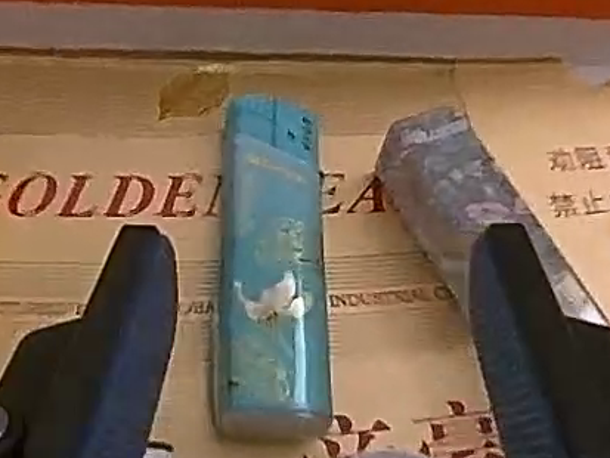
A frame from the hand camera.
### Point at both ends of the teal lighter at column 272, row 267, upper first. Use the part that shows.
column 273, row 95 and column 272, row 438

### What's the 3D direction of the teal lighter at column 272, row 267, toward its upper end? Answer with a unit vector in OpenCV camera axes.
[-0.02, -0.85, 0.53]

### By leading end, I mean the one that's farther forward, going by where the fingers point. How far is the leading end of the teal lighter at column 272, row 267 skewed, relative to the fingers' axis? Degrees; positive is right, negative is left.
-2

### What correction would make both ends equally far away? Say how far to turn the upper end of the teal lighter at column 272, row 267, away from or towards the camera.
Turn it 31° towards the camera

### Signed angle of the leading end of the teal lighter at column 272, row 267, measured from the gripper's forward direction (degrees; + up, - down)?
29

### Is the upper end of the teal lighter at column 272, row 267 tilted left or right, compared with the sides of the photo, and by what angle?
0°

